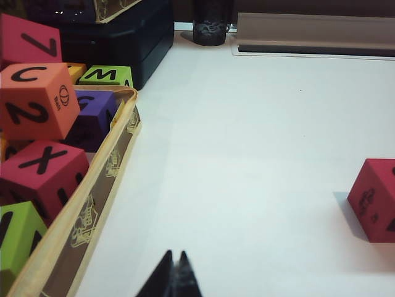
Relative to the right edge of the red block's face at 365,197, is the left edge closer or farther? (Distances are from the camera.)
Farther
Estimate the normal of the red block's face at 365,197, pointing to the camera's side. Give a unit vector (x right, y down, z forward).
[-1.00, 0.01, 0.01]
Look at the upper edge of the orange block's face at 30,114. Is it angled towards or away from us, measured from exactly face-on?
Towards
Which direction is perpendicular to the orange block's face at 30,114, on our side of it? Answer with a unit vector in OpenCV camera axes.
[0.07, 0.59, -0.81]
